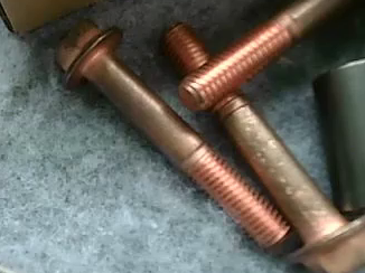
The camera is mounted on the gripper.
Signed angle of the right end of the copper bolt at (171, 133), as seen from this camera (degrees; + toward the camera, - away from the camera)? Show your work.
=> Ends: right (281, 241); left (69, 33)
Axis, left to right (right, down, forward): x=0.70, y=0.72, z=-0.05
Result: 4
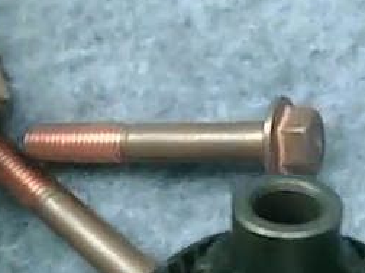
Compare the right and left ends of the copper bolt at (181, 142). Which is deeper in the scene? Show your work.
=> Ends: left (23, 147); right (323, 137)
Axis, right to left (right, down, forward): x=-0.86, y=0.03, z=0.50
Result: the left end
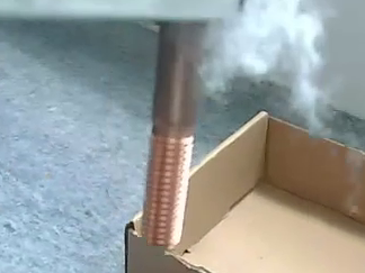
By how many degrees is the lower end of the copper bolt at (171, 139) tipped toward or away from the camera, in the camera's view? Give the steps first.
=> Ends: lower (160, 247); upper (183, 21)
Axis, upper to lower (right, down, forward): x=-0.11, y=0.94, z=0.33
Result: away from the camera by 20 degrees
